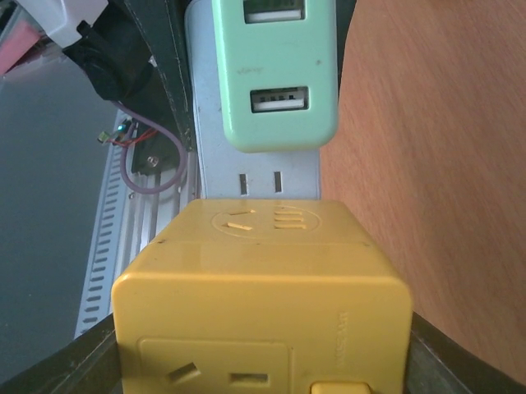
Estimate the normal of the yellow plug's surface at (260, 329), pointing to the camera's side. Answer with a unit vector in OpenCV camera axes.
x=-0.03, y=0.21, z=-0.98
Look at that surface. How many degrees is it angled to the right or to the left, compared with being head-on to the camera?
3° left
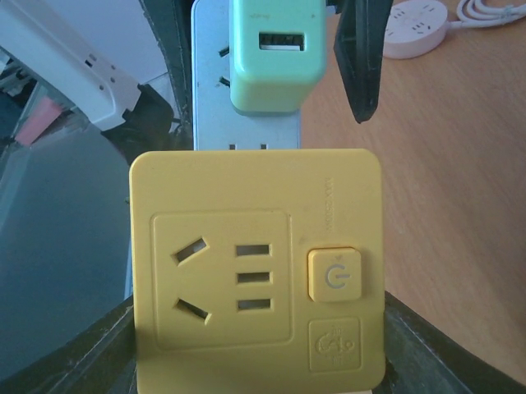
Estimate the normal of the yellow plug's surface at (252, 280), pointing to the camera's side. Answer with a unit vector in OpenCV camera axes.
x=0.12, y=0.00, z=-0.99
